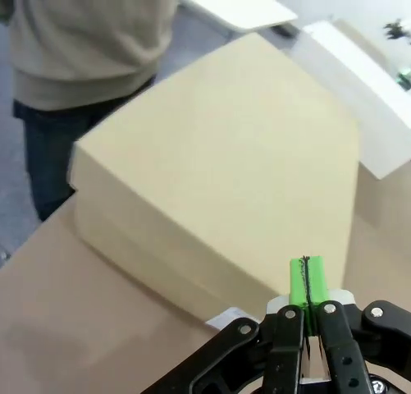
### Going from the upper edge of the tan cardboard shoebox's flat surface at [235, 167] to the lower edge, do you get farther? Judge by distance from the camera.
Nope.

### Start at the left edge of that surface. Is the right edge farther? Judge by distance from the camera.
Yep.

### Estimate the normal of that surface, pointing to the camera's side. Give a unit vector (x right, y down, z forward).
(0.40, -0.51, -0.76)

